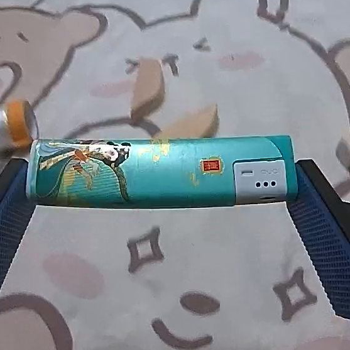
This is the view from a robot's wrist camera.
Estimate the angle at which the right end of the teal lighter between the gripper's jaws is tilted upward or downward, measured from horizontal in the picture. 1° upward
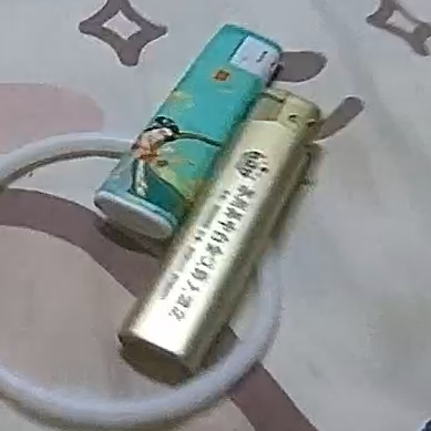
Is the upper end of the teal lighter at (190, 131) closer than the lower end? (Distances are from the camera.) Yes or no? no
